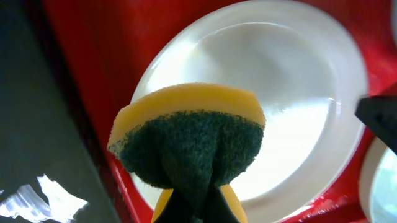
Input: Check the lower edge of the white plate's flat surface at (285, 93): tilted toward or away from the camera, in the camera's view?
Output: Away from the camera.
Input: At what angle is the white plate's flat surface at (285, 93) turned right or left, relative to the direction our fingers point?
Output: Right by 12 degrees.
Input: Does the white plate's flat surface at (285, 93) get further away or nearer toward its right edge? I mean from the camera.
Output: Further away.
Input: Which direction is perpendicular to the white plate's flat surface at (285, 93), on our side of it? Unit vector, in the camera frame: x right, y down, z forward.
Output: (0.20, 0.32, -0.93)
